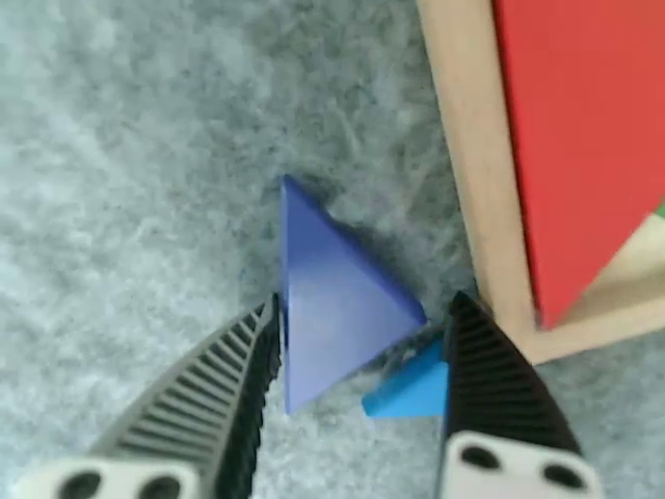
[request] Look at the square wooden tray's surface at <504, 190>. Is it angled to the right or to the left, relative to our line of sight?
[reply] to the right
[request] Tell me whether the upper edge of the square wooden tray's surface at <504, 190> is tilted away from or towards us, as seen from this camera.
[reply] towards us
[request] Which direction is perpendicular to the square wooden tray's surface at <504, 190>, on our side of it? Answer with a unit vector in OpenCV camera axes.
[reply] (0.07, 0.47, -0.88)
